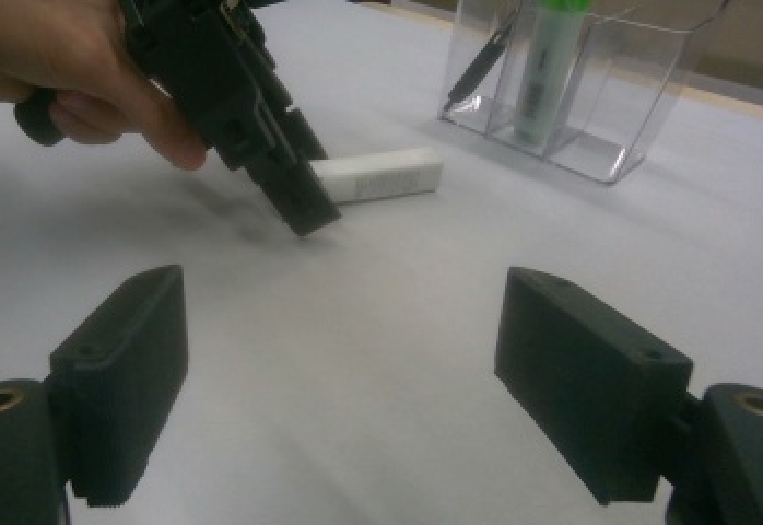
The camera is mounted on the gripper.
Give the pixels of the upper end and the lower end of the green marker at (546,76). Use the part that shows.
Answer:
(567,0) and (527,144)
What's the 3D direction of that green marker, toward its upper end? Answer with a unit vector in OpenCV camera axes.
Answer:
x=0.06, y=-0.75, z=-0.66
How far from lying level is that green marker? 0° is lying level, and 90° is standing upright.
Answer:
87°.
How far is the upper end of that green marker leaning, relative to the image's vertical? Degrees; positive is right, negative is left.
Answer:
16
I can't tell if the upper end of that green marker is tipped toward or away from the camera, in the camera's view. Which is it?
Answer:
Toward.
